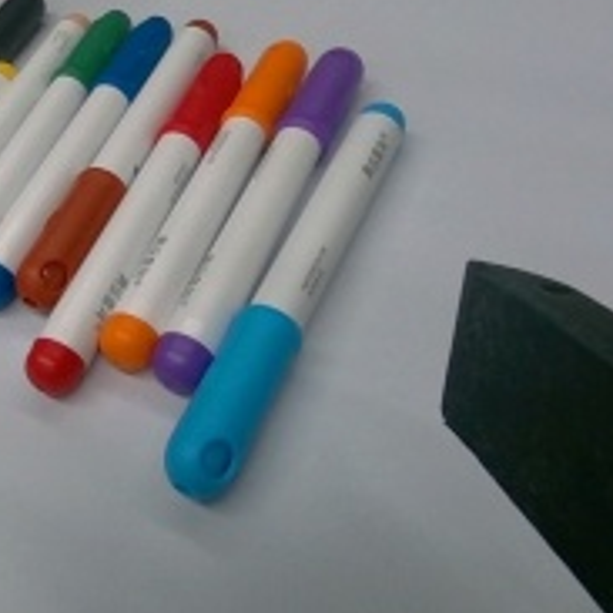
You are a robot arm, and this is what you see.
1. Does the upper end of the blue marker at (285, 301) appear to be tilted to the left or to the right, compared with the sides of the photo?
To the right
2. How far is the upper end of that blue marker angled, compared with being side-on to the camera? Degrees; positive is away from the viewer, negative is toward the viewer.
39
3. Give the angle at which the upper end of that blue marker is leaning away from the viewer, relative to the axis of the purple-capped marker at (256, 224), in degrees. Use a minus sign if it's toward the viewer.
0
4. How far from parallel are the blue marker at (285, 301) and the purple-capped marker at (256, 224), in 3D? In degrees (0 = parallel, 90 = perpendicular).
2 deg
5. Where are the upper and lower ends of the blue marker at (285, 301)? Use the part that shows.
(390, 105) and (181, 492)
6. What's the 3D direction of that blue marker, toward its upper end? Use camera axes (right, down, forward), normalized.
x=0.37, y=-0.72, z=0.59
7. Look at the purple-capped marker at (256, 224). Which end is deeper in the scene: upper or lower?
The upper end
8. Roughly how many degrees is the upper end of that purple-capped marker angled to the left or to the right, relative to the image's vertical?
30 deg to the right
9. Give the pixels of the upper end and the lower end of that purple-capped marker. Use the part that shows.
(353, 53) and (164, 386)
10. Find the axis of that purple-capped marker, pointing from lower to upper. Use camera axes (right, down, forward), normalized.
x=0.34, y=-0.74, z=0.58
